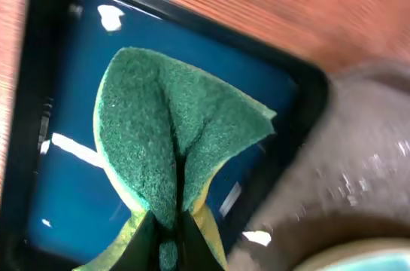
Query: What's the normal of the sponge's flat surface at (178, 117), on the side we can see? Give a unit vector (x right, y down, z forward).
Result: [0.25, -0.15, -0.96]
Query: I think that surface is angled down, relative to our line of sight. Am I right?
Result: no
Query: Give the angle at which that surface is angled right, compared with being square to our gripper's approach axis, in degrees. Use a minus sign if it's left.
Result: 8
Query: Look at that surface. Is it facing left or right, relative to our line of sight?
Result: right
